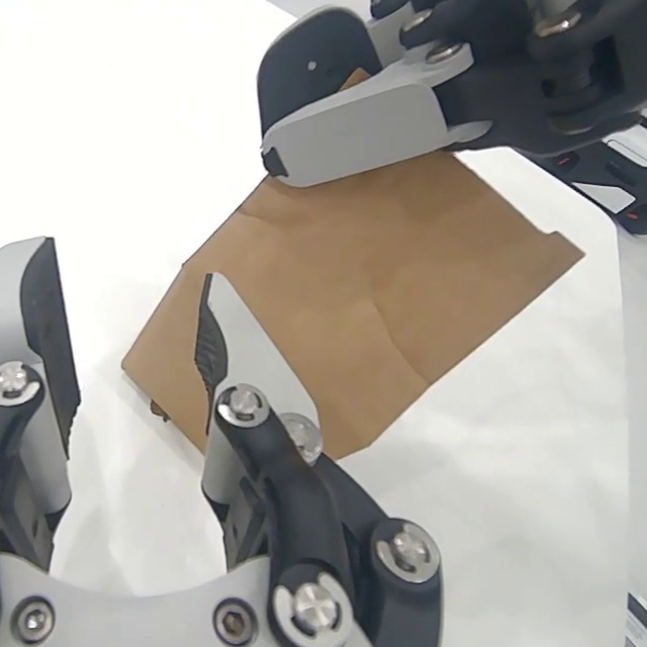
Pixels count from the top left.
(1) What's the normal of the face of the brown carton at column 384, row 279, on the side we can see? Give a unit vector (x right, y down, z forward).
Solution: (-0.10, 0.30, -0.95)
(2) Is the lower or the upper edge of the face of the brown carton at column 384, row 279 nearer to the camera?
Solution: The upper edge
